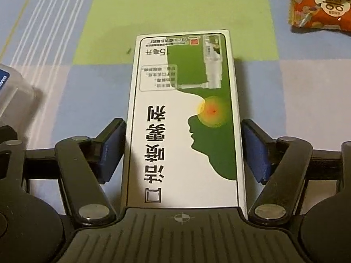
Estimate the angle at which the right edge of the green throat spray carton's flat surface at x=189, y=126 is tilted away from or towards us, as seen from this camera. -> 3° towards us
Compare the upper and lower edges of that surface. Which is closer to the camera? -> The lower edge
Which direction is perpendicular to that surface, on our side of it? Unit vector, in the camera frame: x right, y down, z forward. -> [-0.08, -0.38, -0.92]
